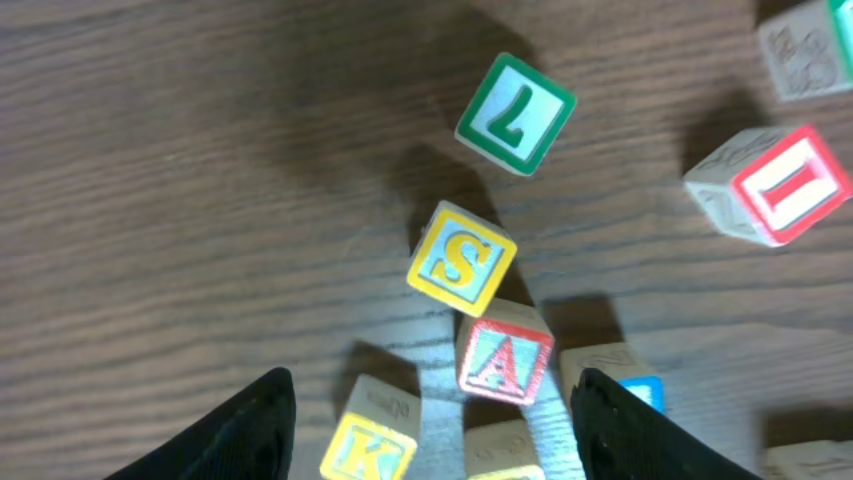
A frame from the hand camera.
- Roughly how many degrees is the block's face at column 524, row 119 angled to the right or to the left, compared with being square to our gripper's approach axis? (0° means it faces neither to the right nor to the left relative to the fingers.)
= 1 degree left
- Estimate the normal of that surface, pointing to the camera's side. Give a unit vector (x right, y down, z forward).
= [-0.02, 0.18, -0.98]
